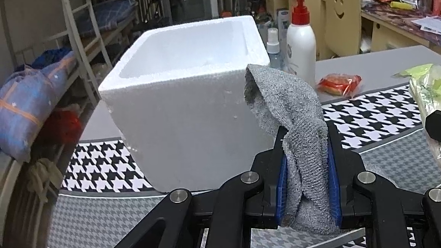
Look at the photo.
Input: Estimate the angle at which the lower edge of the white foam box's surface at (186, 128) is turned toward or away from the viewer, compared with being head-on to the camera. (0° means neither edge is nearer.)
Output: Away by 41°
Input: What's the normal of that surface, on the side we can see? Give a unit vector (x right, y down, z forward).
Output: [0.01, 0.64, -0.77]
